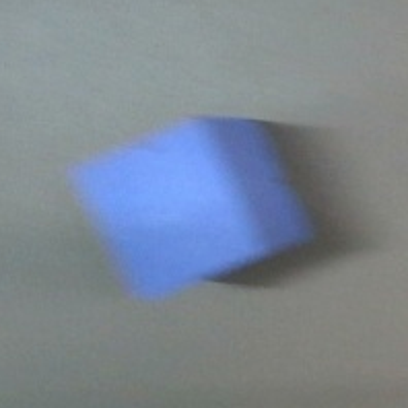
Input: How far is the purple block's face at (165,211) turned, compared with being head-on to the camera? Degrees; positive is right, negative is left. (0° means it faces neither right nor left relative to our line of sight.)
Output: -27
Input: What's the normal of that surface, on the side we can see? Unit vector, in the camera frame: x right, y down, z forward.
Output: x=-0.42, y=0.09, z=-0.90
